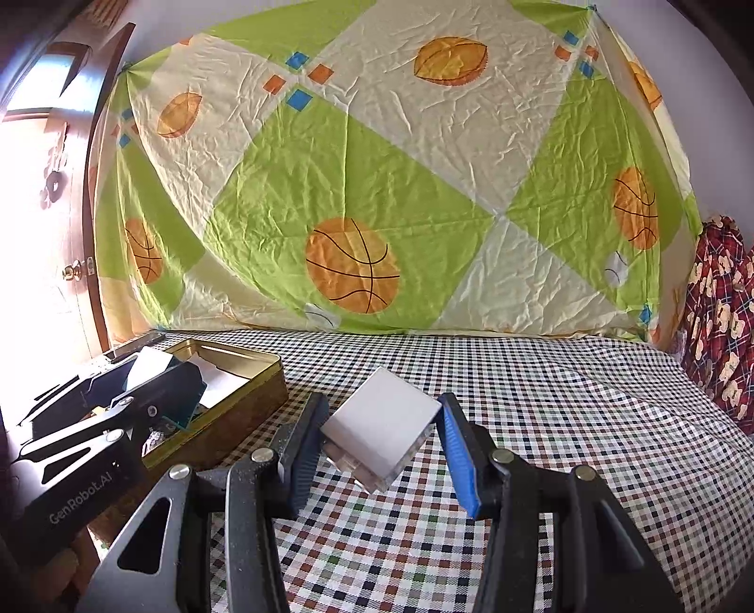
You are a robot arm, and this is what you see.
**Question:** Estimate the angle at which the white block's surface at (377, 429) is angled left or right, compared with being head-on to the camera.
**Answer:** Left by 2 degrees

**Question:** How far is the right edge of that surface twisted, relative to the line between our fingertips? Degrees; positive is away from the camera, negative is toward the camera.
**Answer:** -2

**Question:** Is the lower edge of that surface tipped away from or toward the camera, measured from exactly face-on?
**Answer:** Toward

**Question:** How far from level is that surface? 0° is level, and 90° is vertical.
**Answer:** 31 degrees

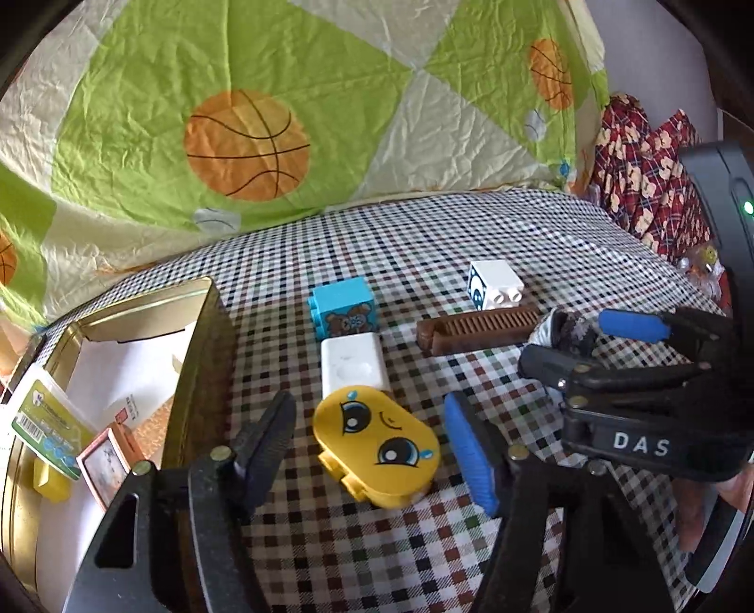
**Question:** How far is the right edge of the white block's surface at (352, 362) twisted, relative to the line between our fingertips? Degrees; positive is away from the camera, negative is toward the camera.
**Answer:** -7

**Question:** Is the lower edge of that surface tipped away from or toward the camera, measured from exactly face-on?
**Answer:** Toward

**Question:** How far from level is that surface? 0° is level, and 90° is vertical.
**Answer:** 2 degrees

